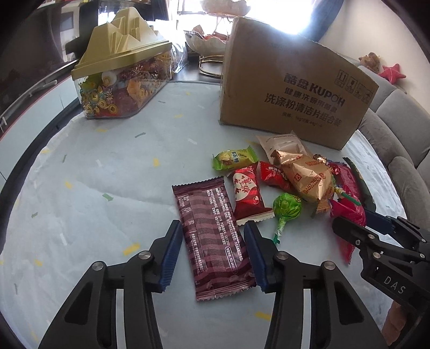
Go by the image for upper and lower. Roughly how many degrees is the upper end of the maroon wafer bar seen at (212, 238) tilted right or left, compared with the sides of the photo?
left by 15 degrees
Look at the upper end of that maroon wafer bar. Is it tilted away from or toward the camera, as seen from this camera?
away from the camera
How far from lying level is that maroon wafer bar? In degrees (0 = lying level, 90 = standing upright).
4 degrees
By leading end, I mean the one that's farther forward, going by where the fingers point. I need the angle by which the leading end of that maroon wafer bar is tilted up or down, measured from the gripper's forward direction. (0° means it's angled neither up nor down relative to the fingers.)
up by 42 degrees
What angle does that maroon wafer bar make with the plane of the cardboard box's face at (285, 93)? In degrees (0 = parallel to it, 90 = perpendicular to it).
72 degrees
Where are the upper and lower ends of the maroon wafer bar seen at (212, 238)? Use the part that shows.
(197, 179) and (227, 295)
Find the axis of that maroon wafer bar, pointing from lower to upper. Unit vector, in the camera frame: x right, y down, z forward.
[-0.25, -0.80, 0.55]
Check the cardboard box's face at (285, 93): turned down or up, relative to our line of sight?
down
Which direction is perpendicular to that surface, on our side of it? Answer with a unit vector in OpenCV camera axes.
[-0.05, 0.78, -0.62]
